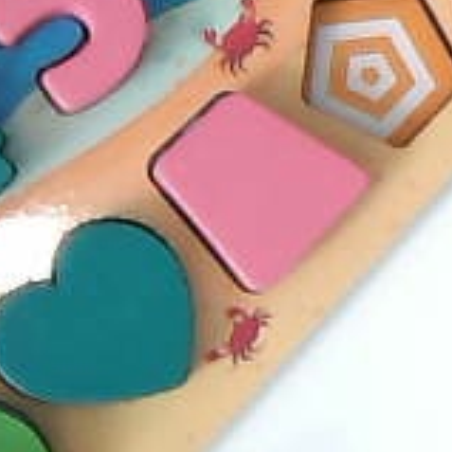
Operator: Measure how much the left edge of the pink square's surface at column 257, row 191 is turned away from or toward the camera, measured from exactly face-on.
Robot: 5 degrees toward the camera
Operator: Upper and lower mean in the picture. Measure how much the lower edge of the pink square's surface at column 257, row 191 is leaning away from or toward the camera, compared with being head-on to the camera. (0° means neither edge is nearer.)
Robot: 6 degrees toward the camera
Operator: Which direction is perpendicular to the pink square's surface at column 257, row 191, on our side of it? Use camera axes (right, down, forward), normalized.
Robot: (0.06, -0.07, -1.00)
